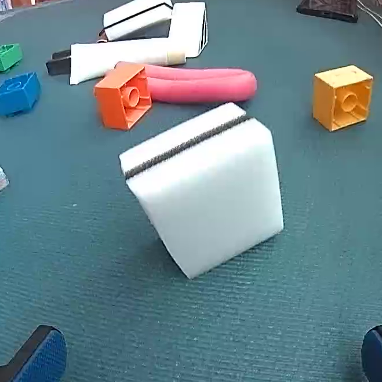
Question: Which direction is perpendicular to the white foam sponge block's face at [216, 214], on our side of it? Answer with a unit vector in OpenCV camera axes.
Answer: x=0.40, y=0.55, z=-0.73

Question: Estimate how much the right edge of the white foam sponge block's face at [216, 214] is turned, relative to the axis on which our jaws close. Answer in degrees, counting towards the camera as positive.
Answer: -26

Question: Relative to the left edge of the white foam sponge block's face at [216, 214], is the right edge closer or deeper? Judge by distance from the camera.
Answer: Deeper

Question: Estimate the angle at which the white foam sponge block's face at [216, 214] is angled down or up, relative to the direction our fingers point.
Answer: 29° down

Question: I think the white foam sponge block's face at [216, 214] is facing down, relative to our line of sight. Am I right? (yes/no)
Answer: Yes

